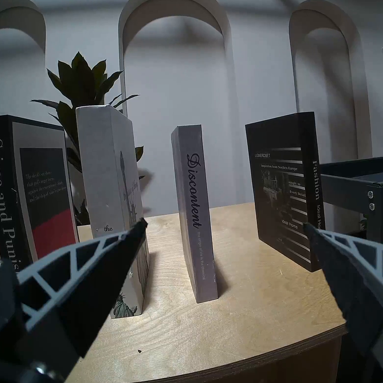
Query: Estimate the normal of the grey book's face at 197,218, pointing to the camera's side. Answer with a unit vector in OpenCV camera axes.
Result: (0.09, 0.17, -0.98)
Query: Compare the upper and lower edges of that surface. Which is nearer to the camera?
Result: upper
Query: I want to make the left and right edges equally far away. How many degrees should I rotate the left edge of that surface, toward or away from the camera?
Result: turn it 7 degrees away from the camera
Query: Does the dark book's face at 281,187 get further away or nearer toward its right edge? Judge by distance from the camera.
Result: nearer
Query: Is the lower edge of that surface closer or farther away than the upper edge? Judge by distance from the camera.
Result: farther away
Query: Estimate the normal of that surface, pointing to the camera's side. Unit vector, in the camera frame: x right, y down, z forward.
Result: (-0.96, 0.19, -0.21)
